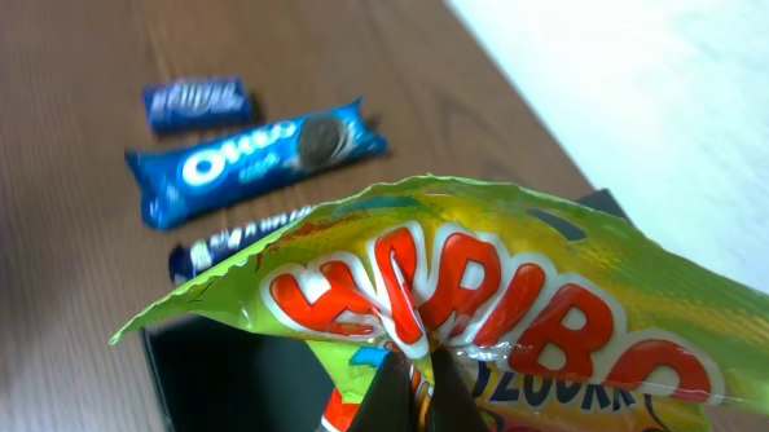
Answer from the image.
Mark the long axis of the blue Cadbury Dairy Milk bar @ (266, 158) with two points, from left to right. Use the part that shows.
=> (135, 200) and (380, 122)
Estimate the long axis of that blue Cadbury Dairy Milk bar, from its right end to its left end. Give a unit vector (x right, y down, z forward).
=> [-0.87, 0.36, -0.35]
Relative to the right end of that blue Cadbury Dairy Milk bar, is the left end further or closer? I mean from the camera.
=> Closer.
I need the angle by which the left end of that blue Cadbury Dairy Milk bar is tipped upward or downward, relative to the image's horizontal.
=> 18 deg downward.
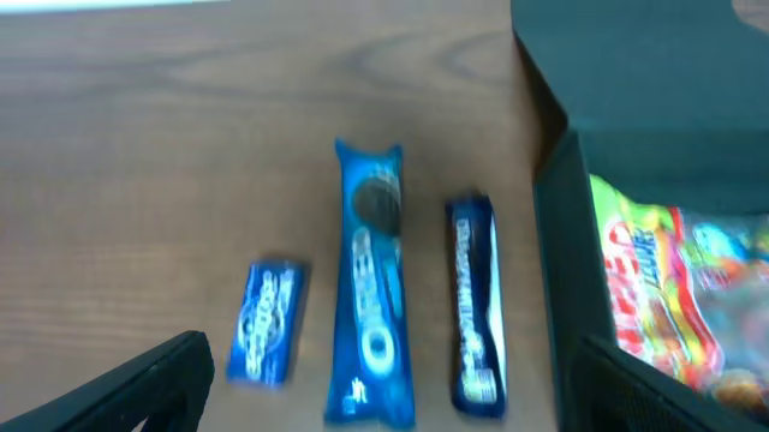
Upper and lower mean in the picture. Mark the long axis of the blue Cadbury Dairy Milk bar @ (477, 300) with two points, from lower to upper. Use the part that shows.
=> (483, 417) and (471, 196)
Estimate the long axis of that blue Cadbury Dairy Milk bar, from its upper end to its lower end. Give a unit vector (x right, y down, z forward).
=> [-0.04, 0.92, -0.40]
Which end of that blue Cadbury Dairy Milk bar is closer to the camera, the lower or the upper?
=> The lower end.
